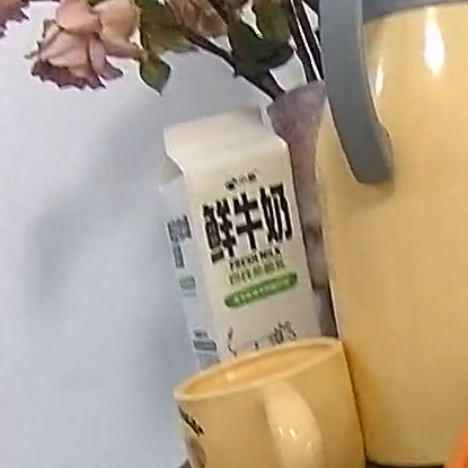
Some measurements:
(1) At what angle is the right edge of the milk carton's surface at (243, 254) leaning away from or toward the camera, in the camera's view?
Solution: 15 degrees away.
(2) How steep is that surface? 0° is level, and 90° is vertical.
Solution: 88 degrees.
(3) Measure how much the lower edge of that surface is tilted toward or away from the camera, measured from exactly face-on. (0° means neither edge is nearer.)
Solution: 4 degrees toward.
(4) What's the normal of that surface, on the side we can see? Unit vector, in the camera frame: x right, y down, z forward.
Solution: [0.25, -0.08, -0.97]
